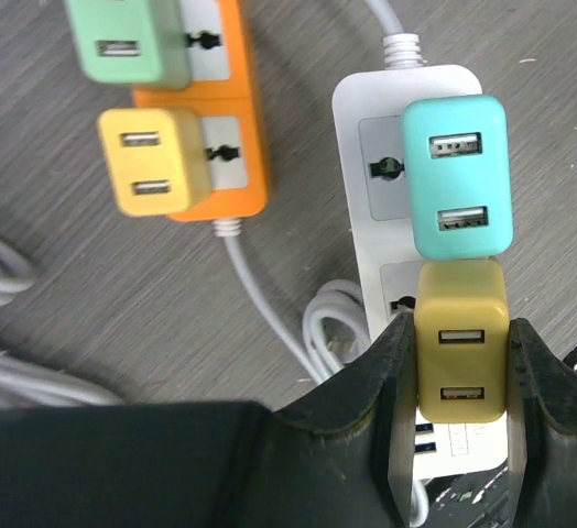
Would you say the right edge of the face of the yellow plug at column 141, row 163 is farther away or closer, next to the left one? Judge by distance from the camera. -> Closer.
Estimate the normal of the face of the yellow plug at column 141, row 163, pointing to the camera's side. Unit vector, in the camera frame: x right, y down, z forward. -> [-0.08, 0.29, -0.95]
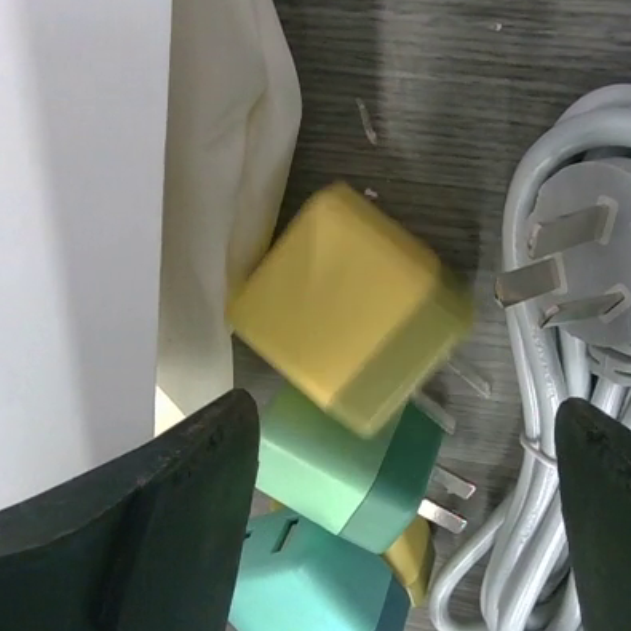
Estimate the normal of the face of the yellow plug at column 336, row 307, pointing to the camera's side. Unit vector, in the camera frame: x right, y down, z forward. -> [-0.30, 0.01, -0.95]
